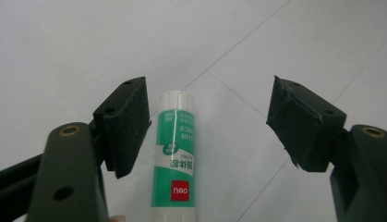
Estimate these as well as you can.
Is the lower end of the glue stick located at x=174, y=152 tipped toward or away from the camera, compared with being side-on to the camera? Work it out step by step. Ends: lower x=171, y=221; upper x=178, y=91
Axis, upper to lower (right, down, forward): x=-0.02, y=0.90, z=-0.43
Result: Toward.
